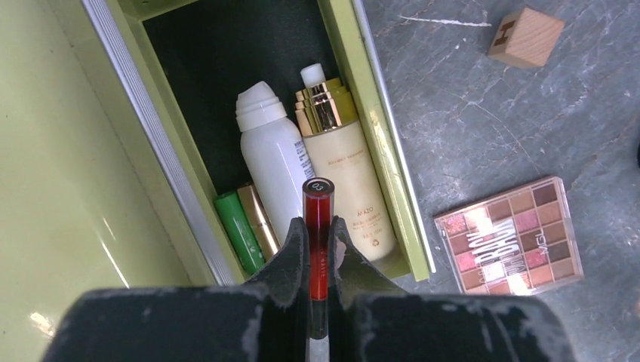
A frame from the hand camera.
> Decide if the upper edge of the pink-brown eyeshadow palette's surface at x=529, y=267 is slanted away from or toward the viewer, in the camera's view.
Toward
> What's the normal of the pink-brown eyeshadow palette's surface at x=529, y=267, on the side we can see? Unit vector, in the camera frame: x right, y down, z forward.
x=-0.06, y=0.29, z=-0.96
